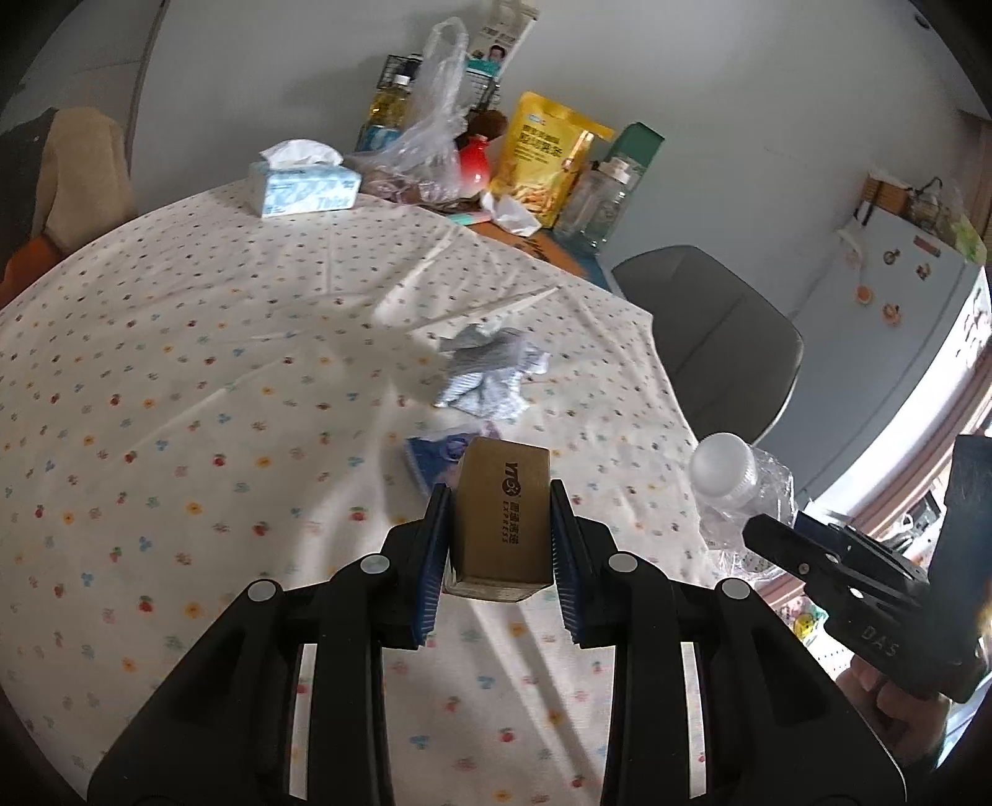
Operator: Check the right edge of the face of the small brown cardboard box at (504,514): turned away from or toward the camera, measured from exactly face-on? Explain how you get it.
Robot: Normal (right, down, forward): x=0.20, y=-0.58, z=-0.79
Result: away from the camera
